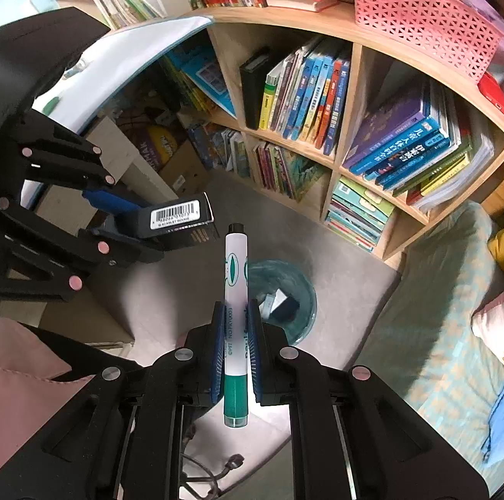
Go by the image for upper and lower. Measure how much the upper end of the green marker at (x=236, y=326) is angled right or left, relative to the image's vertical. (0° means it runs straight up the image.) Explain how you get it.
Ends: upper (x=236, y=223); lower (x=236, y=428)
Result: 0°.

